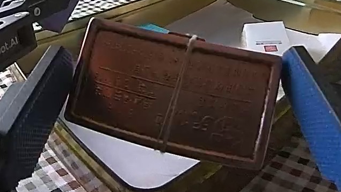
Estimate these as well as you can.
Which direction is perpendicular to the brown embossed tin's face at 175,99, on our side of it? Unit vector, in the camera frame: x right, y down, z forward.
x=-0.07, y=-0.11, z=-0.99

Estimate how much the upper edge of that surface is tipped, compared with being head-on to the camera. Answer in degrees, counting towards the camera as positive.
-6

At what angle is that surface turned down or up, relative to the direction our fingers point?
45 degrees up

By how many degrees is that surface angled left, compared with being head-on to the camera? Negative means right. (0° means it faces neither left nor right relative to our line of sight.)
3

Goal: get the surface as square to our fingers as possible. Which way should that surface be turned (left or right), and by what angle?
turn it 5 degrees right

